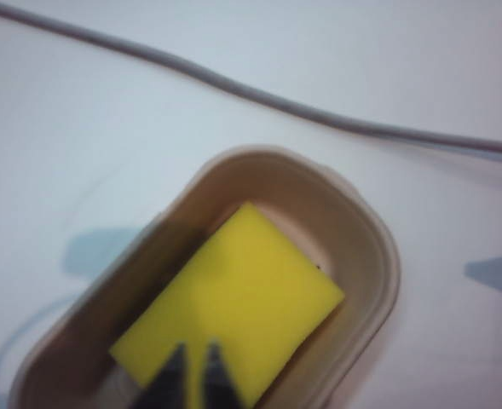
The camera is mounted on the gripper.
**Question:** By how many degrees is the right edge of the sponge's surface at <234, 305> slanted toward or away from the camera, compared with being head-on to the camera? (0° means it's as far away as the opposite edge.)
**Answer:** away by 3°

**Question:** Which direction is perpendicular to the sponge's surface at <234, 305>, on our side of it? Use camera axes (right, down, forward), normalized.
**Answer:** [0.10, -0.22, -0.97]

